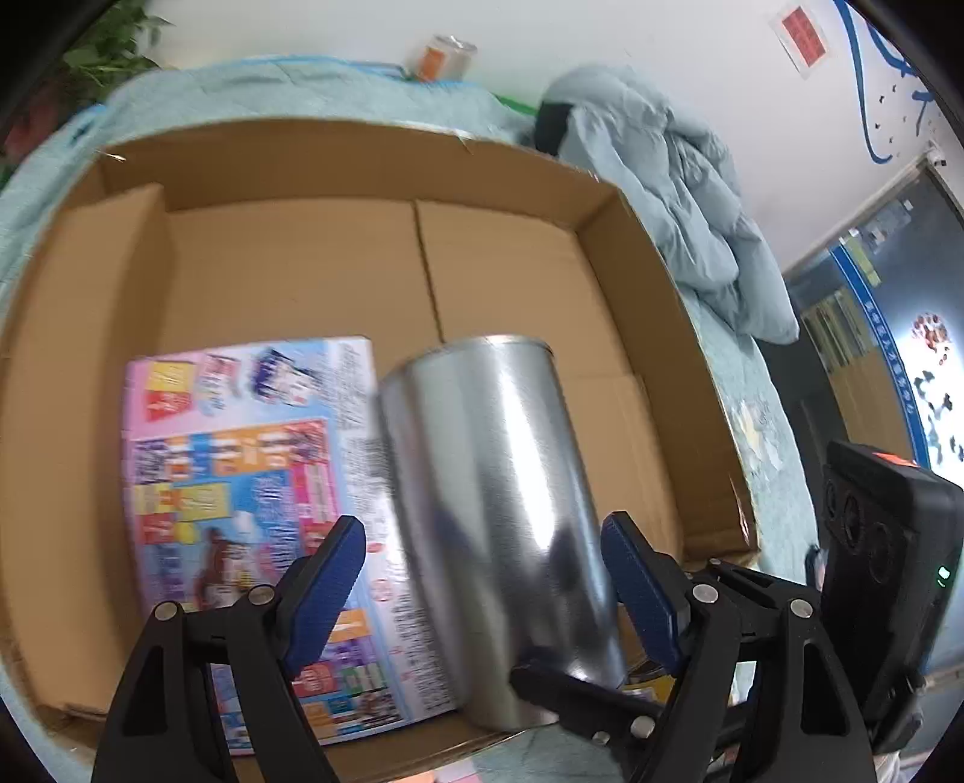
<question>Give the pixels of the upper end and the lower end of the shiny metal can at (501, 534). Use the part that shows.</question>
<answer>(456, 340) and (545, 725)</answer>
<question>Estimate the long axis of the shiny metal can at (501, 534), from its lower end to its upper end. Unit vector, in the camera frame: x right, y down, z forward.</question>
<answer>x=-0.22, y=-0.93, z=0.28</answer>
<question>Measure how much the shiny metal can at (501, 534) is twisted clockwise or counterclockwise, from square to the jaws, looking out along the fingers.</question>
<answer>15 deg CCW.</answer>
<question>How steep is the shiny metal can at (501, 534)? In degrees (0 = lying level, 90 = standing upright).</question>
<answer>1 deg.</answer>
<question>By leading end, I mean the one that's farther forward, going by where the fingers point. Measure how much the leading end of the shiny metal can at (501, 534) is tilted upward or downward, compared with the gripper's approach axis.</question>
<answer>62 deg up.</answer>
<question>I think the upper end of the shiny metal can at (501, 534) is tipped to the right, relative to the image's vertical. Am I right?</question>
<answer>No.</answer>
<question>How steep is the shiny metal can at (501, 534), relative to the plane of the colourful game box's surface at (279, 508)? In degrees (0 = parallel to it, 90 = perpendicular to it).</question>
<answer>1 deg.</answer>
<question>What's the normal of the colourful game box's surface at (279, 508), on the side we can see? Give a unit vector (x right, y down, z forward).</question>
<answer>x=0.43, y=-0.36, z=-0.82</answer>
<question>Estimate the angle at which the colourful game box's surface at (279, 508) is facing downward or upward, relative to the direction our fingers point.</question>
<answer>35 deg up.</answer>
